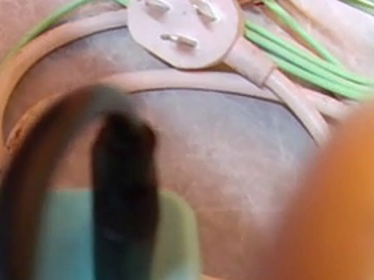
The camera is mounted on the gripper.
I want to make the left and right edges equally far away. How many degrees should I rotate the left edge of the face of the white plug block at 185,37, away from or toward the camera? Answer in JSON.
{"turn": "toward", "degrees": 16}
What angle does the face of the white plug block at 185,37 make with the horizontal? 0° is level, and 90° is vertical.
53°
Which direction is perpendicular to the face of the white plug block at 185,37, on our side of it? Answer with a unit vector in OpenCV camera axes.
(-0.29, 0.18, -0.94)
